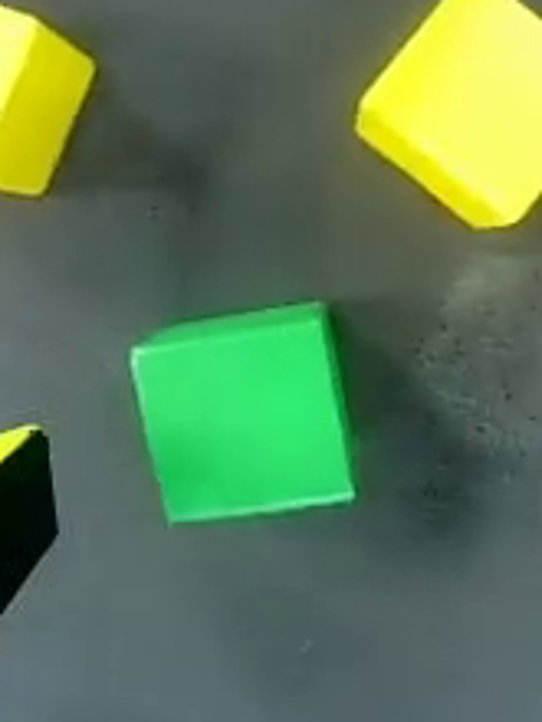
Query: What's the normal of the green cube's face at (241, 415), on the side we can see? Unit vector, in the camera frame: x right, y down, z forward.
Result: x=-0.16, y=0.16, z=-0.97
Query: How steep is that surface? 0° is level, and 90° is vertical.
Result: 2°
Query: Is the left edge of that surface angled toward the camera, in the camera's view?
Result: no
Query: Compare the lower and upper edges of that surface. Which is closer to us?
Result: the upper edge
